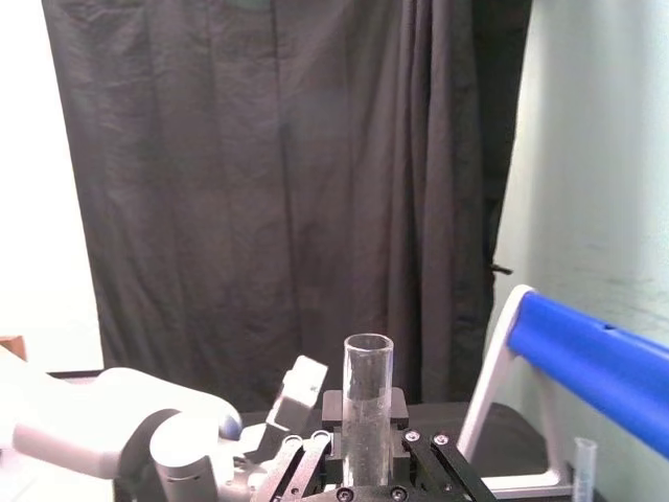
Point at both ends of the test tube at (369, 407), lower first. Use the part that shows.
(365, 487) and (372, 334)
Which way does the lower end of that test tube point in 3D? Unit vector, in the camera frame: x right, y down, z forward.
(-0.04, 1.00, 0.02)
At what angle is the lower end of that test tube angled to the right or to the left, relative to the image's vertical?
3 degrees to the left
